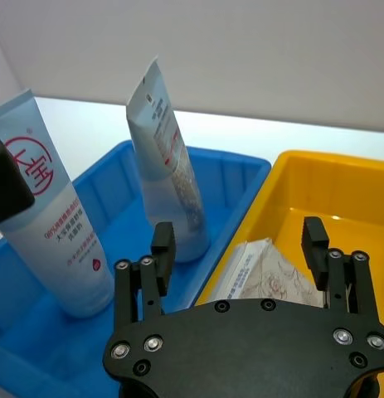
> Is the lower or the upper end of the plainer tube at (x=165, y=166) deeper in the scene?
the lower end
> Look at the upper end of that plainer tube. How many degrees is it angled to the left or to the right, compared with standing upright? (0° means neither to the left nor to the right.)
to the left by 2 deg
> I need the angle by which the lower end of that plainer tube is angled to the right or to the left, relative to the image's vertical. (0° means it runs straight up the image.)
to the right by 18 deg
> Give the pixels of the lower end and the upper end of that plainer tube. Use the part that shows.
(x=195, y=259) and (x=133, y=65)
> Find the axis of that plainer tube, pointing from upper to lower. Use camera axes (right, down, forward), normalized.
x=0.20, y=0.71, z=0.67
